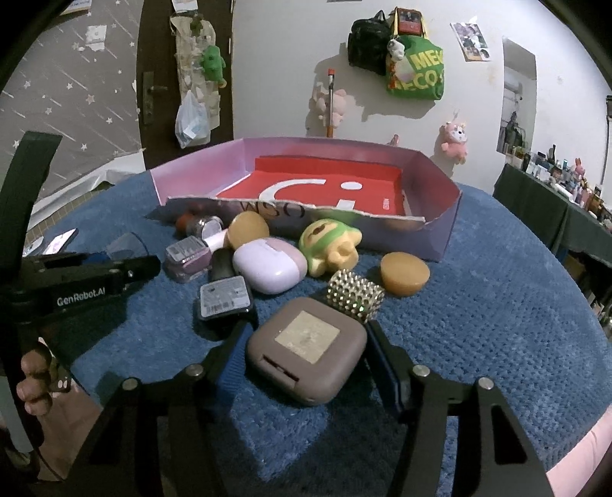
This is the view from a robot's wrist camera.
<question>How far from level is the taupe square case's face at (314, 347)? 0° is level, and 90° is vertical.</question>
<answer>3 degrees</answer>
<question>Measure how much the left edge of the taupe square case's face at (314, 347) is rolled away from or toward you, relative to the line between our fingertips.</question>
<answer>2 degrees away</answer>
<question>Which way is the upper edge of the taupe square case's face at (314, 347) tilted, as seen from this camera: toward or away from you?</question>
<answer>Away</answer>
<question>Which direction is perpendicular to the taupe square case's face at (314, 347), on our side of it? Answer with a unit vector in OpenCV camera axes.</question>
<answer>(-0.04, -0.82, -0.58)</answer>
